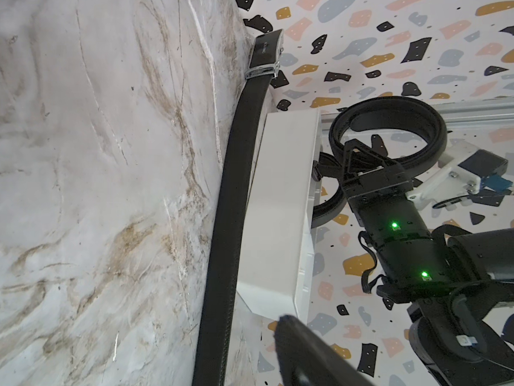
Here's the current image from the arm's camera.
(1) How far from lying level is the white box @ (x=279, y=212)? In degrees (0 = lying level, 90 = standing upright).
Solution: 1 deg
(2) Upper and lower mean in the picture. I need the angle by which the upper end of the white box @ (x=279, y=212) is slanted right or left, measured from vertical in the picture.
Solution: 8 deg right
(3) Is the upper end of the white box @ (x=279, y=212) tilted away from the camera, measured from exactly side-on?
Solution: yes
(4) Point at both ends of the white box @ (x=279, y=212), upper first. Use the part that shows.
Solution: (x=293, y=108) and (x=264, y=317)
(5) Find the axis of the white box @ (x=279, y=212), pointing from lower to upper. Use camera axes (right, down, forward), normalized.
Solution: (0.16, -0.90, 0.41)
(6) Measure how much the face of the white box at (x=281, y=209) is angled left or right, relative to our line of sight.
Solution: 7 deg left
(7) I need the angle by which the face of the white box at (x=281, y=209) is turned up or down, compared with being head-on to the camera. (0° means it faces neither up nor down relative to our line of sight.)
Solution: 24 deg up
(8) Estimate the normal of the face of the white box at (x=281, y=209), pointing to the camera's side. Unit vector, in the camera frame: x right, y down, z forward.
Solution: (-0.18, -0.45, -0.88)
